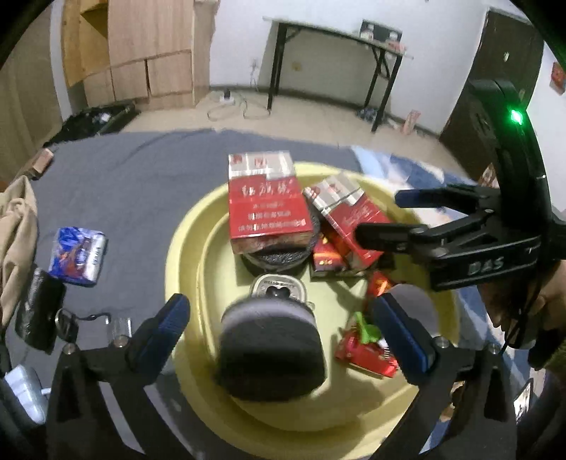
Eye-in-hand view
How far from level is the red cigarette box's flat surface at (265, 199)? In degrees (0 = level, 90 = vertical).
6 degrees

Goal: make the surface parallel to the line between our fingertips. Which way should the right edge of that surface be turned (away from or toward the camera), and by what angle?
Turn it 1 degree toward the camera

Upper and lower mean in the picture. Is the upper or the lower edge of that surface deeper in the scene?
Upper

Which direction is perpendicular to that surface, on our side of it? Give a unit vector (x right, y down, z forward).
[0.05, -0.55, -0.83]

